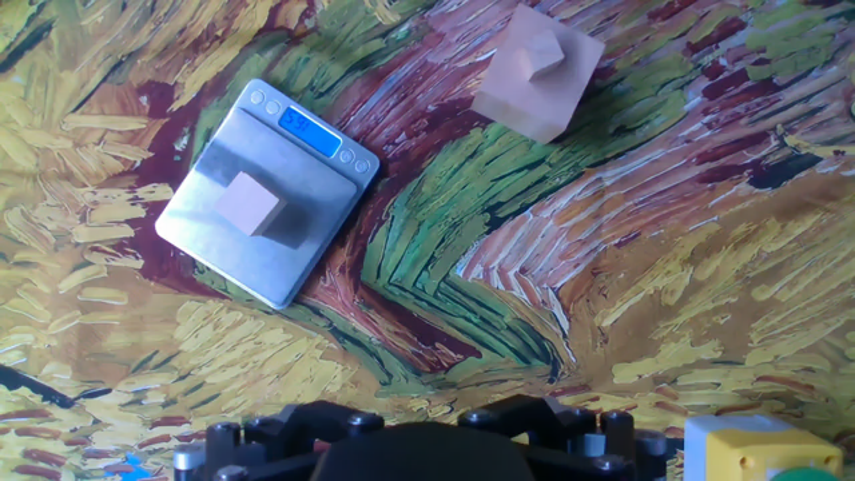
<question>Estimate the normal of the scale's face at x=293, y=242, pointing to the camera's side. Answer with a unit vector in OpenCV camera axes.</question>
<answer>[0.02, 0.00, -1.00]</answer>
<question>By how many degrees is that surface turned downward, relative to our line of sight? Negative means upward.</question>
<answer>0</answer>
